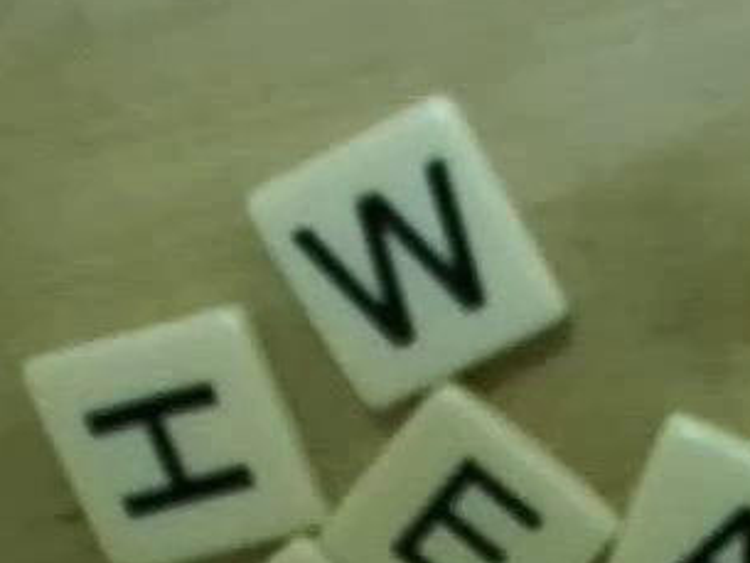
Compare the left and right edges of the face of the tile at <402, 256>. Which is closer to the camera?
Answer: right
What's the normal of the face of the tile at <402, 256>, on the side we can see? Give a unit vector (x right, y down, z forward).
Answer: (-0.28, 0.10, -0.95)
